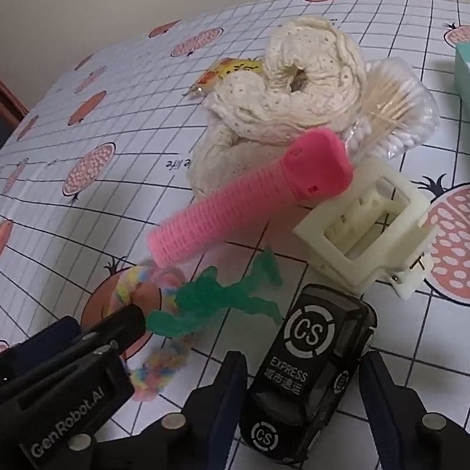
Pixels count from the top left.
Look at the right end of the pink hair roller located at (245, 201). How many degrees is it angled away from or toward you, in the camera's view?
28 deg toward me
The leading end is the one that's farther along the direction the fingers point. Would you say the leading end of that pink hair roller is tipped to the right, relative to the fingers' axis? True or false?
False
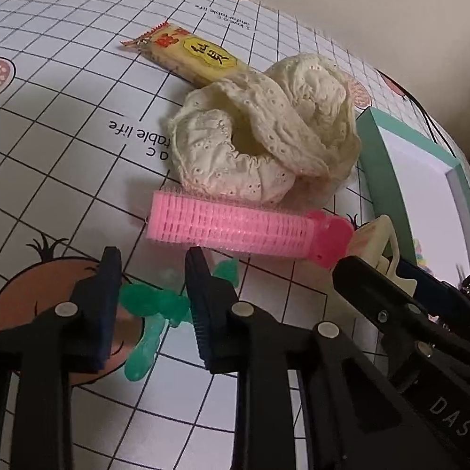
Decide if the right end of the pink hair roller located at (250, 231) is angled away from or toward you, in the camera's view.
Away from me
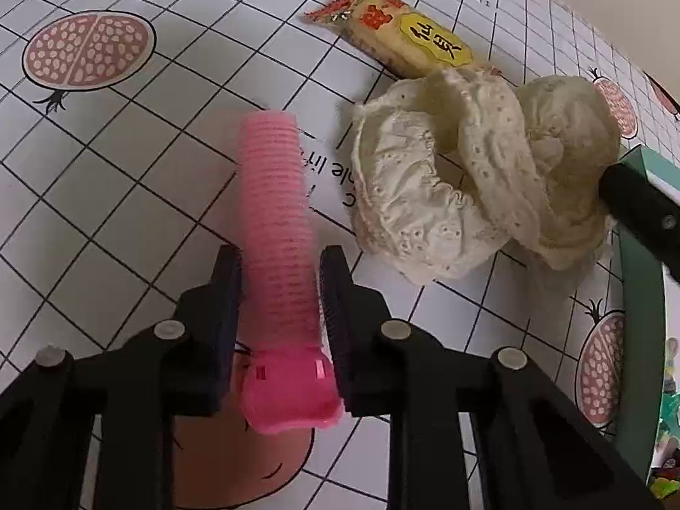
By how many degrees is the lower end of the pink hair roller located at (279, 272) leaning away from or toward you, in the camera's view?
15 deg toward me
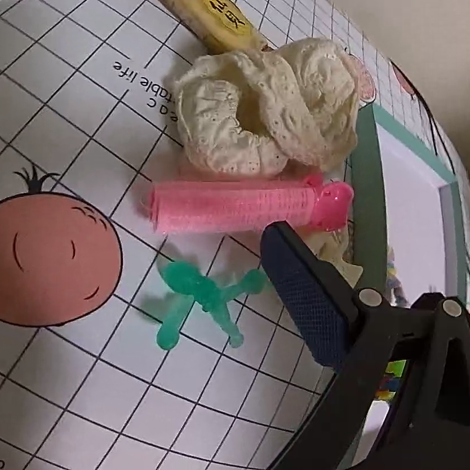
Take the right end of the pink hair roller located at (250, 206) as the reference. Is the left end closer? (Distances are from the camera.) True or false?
True
